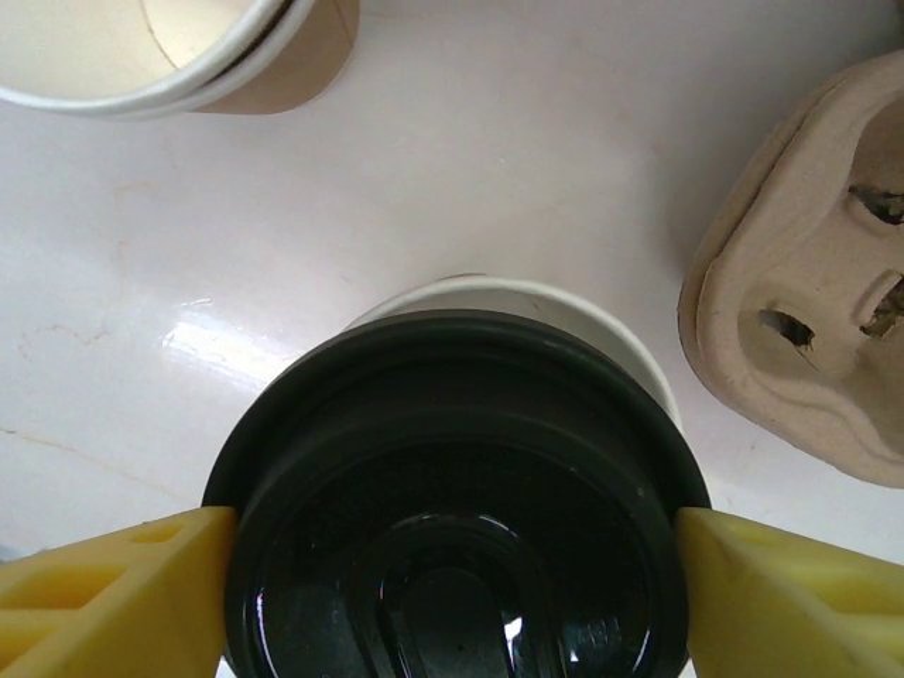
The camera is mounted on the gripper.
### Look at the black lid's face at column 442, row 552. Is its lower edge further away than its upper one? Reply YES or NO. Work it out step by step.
Normal (right, down, forward): (0.00, 0.15, -0.99)
Result: YES

